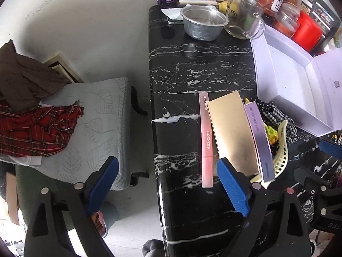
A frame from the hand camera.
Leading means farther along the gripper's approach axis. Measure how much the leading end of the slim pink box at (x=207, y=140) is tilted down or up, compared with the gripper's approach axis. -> 55 deg up
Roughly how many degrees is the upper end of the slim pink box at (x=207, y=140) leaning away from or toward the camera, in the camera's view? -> 12 deg away
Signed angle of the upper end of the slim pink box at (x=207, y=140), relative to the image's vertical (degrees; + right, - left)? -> -3
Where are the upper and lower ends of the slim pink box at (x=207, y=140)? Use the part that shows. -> (x=203, y=92) and (x=207, y=188)
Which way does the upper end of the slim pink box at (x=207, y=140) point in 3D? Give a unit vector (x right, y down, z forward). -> x=0.01, y=-0.96, z=0.27
